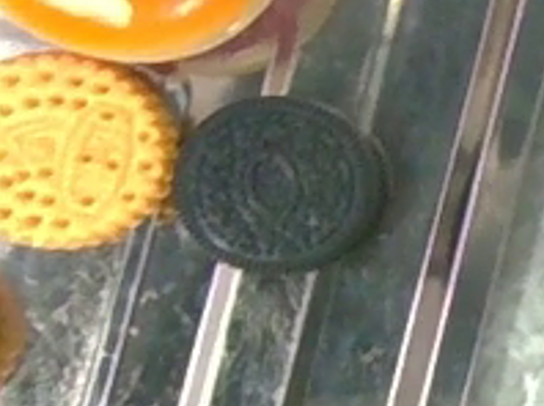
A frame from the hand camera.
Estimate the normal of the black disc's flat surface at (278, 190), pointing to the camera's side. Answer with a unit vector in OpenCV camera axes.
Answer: (-0.27, -0.01, -0.96)
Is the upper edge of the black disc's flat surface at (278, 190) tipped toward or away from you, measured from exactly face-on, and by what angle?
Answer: away by 1°
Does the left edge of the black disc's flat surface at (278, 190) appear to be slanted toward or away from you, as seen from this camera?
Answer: away
